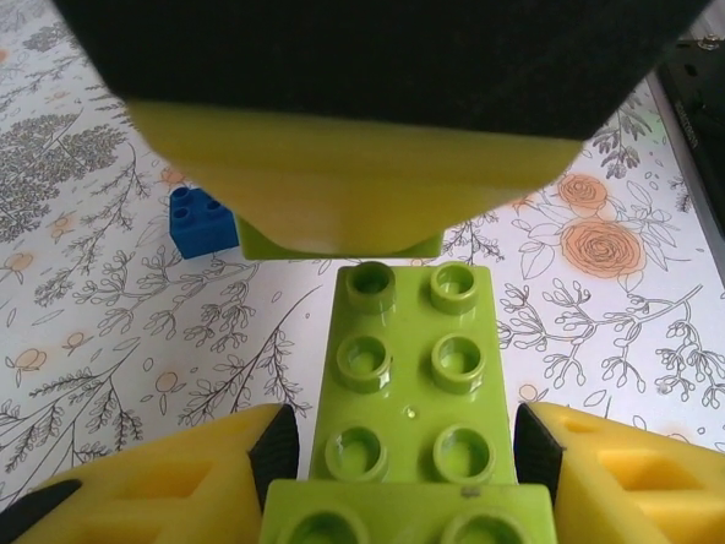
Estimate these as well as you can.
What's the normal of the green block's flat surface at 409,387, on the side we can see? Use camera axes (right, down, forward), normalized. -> x=-0.08, y=-0.62, z=-0.78
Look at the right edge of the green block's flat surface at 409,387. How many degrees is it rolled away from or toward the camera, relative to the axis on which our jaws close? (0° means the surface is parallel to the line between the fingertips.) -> 0°.
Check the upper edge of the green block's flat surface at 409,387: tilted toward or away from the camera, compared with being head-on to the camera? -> Away.
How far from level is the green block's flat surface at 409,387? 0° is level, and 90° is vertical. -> 2°.
